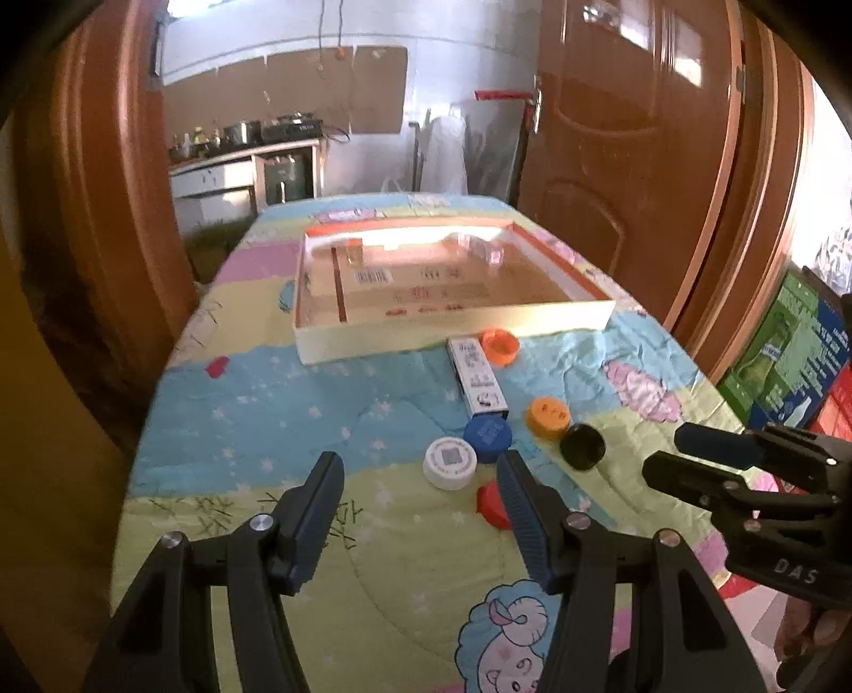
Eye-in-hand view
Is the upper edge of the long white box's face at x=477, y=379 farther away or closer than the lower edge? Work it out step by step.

Normal (right, down, forward): [0.05, -0.77, -0.63]
Result: farther away

